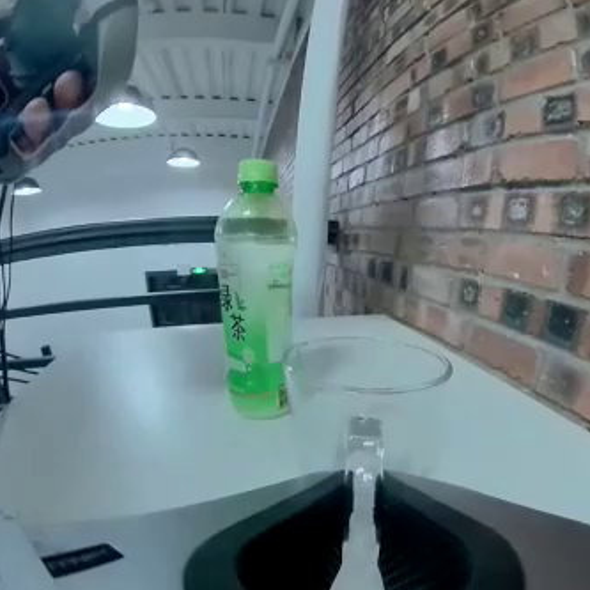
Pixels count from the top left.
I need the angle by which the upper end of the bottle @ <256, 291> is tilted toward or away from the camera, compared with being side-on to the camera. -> 9 deg toward the camera
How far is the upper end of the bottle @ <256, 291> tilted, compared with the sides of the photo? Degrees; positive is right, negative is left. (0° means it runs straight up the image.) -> 1
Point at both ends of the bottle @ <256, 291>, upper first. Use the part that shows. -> <264, 160> and <259, 418>
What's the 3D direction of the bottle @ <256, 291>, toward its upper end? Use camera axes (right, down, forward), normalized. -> [0.04, -0.99, -0.14]
